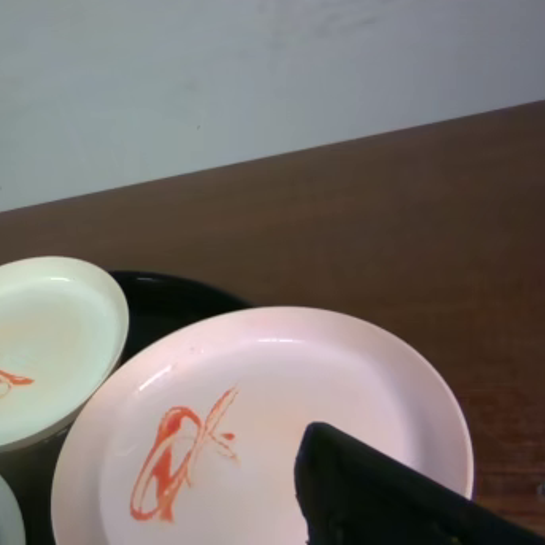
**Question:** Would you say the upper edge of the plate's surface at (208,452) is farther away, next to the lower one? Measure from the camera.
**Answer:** yes

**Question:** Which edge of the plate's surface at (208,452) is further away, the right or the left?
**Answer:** left

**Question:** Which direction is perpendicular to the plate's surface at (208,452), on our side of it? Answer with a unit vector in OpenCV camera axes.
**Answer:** [-0.23, -0.76, -0.61]

